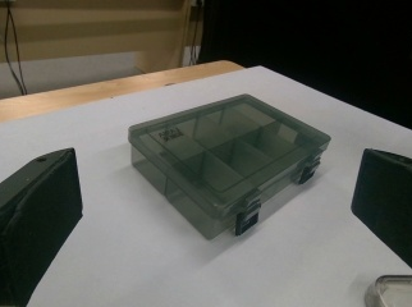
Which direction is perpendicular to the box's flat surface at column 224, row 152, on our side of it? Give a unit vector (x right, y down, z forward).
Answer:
x=0.18, y=-0.80, z=-0.57
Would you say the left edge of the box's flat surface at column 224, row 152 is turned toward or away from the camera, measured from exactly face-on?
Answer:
Toward.
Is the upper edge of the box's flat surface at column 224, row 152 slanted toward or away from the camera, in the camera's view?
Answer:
Away.
